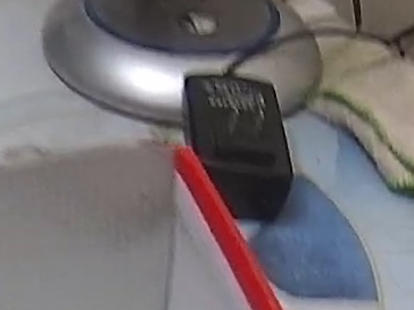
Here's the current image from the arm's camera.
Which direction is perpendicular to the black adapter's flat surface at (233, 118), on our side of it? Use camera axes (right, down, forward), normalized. (0.11, -0.75, -0.65)
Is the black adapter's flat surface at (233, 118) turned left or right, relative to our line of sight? right
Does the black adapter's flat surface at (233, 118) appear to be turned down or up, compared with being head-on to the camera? up
